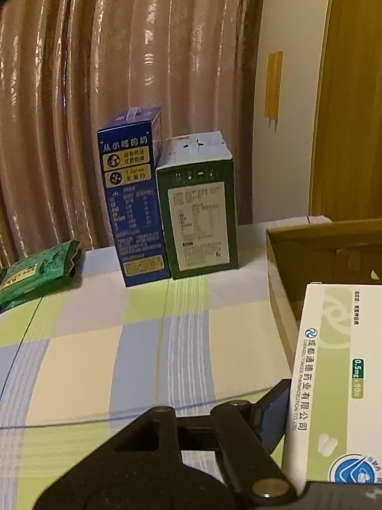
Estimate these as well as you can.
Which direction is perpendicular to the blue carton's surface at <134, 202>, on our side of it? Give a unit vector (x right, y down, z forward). (0.06, 0.47, -0.88)
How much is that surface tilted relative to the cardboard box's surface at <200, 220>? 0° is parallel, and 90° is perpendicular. 2 degrees
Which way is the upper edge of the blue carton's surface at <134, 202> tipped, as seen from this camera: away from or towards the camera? towards the camera
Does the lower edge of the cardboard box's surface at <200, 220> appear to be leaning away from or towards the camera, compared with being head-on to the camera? away from the camera
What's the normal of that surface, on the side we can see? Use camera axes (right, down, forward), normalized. (0.03, 0.48, -0.88)
